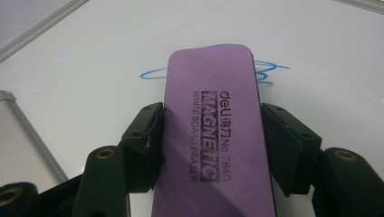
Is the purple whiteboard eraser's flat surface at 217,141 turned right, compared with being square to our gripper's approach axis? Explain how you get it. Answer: Normal (right, down, forward): (-0.14, -0.42, -0.90)
Fingers: (-0.01, -0.31, 0.95)
Result: nope
